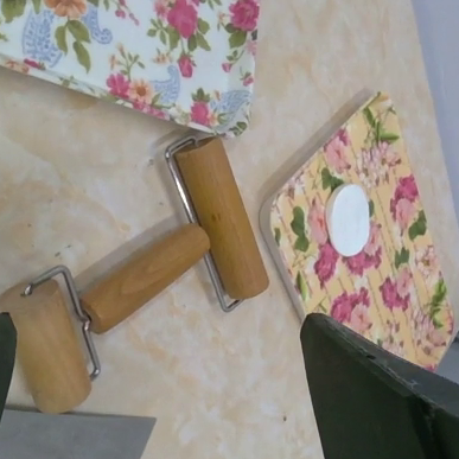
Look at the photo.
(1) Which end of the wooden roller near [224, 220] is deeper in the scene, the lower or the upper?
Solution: lower
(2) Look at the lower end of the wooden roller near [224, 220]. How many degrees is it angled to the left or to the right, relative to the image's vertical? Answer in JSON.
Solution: {"direction": "right", "degrees": 19}
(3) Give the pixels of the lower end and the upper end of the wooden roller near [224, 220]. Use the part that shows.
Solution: [251, 297] and [197, 142]
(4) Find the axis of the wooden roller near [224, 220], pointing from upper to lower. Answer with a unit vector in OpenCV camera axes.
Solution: (0.32, 0.91, 0.27)
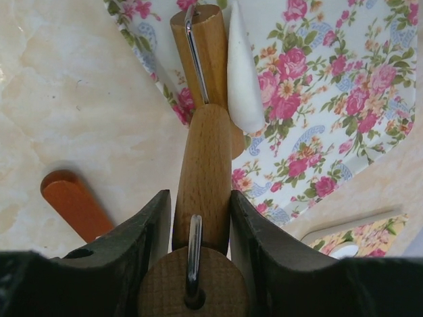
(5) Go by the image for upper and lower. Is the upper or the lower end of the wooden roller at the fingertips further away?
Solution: upper
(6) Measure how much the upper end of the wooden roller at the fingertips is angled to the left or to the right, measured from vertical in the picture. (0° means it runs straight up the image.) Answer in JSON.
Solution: {"direction": "right", "degrees": 2}
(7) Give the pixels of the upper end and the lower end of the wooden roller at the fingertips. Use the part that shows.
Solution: [209, 104] and [204, 253]
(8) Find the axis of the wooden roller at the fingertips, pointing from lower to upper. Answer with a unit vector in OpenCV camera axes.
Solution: (0.01, -0.70, 0.71)
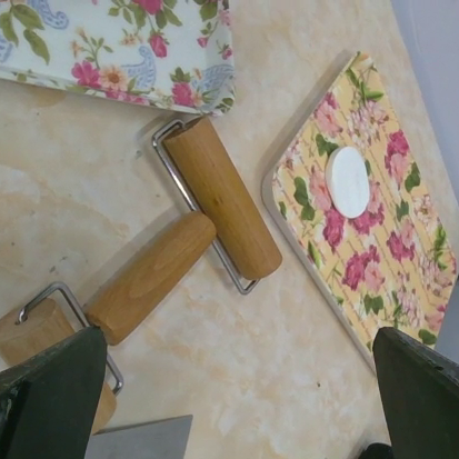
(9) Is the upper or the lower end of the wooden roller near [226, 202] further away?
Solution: lower
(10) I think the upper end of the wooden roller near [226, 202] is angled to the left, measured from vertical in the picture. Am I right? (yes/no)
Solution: yes
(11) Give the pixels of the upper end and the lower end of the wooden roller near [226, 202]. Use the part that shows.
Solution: [183, 126] and [267, 275]
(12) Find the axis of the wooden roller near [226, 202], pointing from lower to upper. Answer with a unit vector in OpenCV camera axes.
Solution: (-0.47, -0.83, -0.31)
